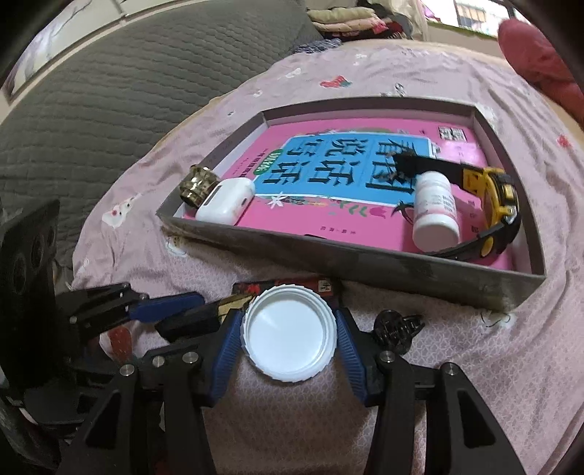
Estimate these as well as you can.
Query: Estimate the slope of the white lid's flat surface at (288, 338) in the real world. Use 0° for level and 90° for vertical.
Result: 19 deg.
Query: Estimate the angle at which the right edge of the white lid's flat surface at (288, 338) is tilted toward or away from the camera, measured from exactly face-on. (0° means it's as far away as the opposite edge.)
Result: Toward by 2 deg.
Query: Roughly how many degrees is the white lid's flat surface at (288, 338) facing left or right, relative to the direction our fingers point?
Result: Left by 2 deg.
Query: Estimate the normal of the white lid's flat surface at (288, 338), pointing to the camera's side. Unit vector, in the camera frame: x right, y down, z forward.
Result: x=-0.01, y=-0.50, z=-0.87
